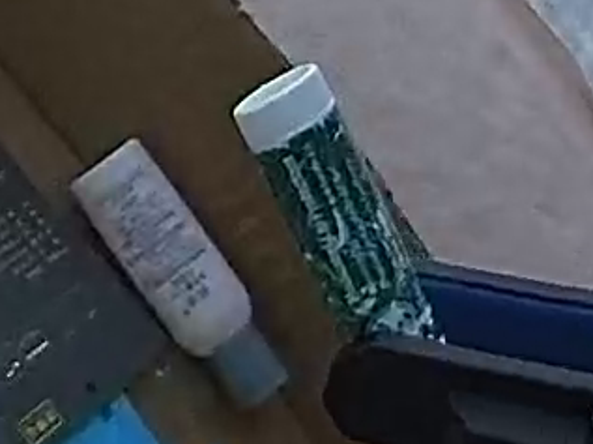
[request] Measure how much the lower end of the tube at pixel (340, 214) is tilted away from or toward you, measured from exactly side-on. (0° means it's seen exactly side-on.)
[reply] Away from me by 14 degrees
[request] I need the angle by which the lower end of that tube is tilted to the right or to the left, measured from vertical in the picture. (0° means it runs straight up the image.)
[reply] To the right by 25 degrees
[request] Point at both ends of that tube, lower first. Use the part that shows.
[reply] (402, 352) and (272, 77)
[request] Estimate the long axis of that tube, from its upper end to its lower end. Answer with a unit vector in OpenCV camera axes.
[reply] x=0.46, y=0.86, z=0.22
